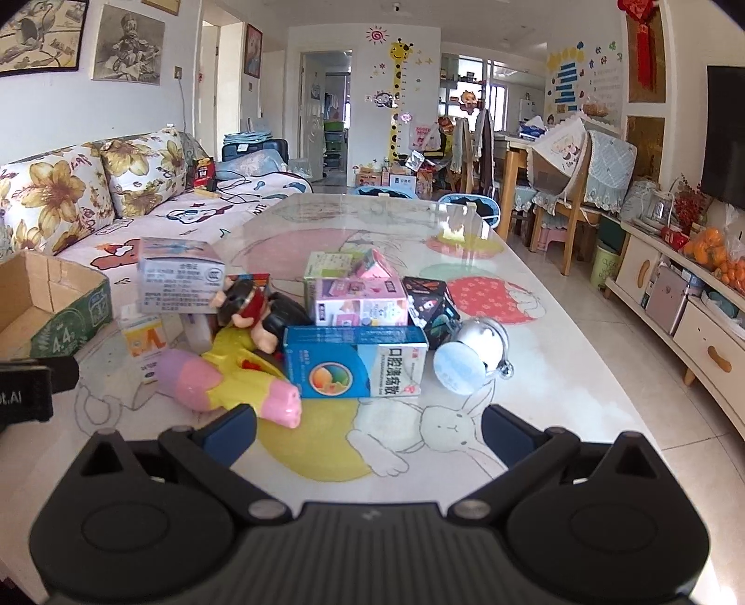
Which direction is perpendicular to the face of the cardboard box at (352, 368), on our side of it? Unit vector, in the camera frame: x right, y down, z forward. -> [0.09, 0.26, -0.96]
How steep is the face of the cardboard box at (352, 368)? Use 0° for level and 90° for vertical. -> 78 deg
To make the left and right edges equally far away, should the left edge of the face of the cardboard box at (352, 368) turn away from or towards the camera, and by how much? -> turn it 2 deg away from the camera
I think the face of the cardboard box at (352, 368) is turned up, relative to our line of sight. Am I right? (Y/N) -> N
